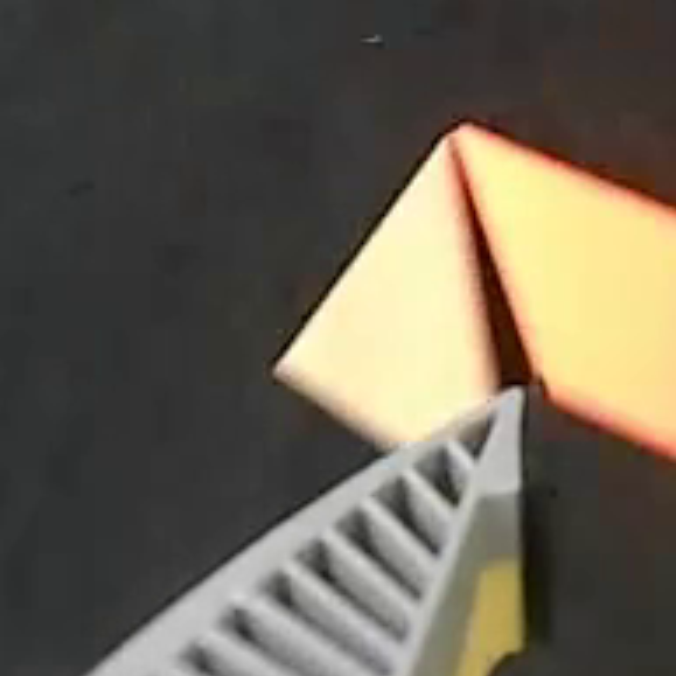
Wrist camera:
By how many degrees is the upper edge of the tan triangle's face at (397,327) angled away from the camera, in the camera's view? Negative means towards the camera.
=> 7
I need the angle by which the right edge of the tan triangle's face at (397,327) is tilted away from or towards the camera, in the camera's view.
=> 16 degrees towards
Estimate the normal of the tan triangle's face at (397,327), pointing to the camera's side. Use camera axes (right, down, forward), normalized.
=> (-0.31, -0.12, -0.95)
